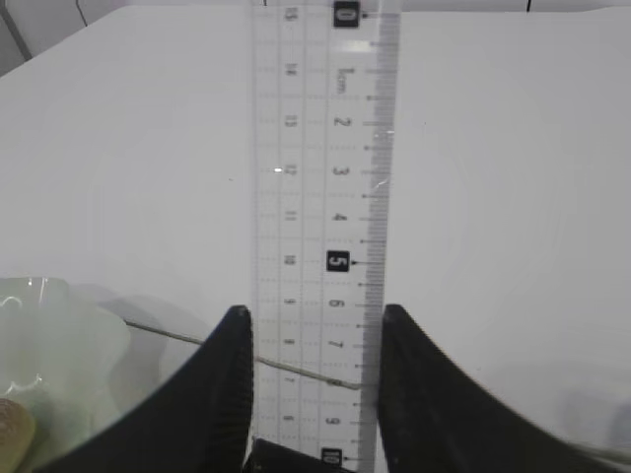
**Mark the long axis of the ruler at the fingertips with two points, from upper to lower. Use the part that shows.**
x=319, y=1 and x=319, y=470

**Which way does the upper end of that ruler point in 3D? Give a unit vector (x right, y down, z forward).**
x=0.00, y=-0.96, z=-0.27

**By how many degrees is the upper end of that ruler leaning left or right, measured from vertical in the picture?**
0 deg

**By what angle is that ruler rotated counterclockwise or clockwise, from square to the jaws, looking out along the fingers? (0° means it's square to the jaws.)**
0 deg

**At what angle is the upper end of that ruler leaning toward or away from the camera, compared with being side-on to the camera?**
19 deg toward

